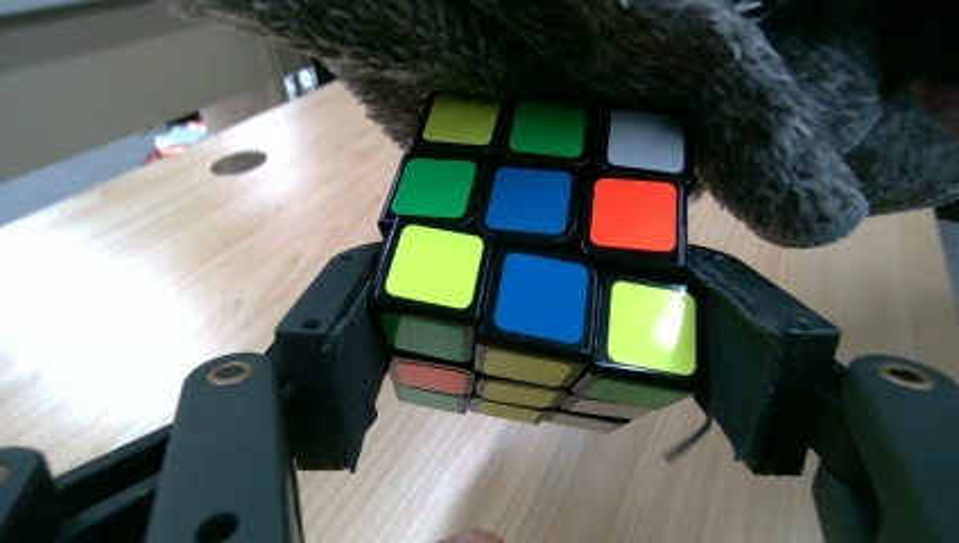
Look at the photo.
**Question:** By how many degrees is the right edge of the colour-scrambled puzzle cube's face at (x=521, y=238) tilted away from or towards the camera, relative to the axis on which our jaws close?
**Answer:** 1° towards.

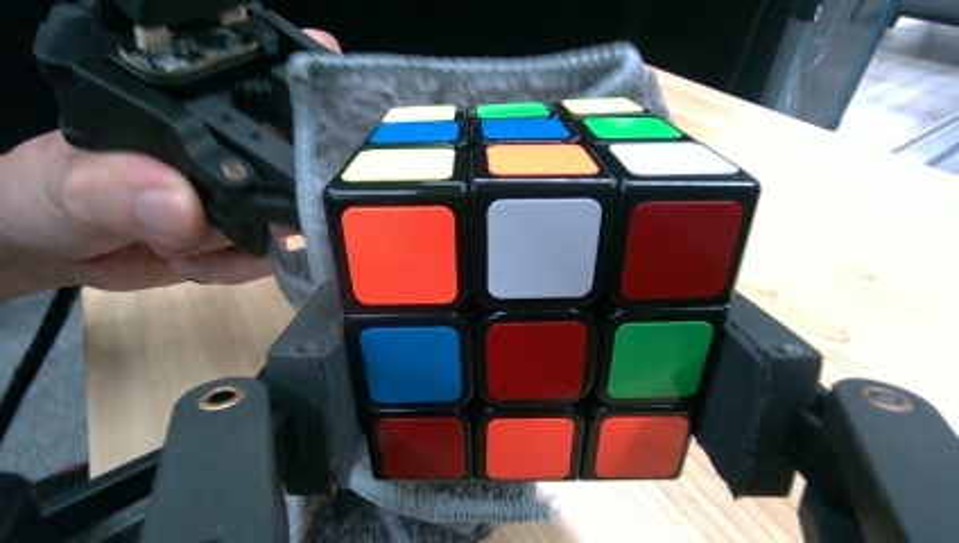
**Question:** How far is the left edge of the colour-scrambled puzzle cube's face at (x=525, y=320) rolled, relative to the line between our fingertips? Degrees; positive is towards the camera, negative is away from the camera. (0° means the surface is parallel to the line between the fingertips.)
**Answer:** 2

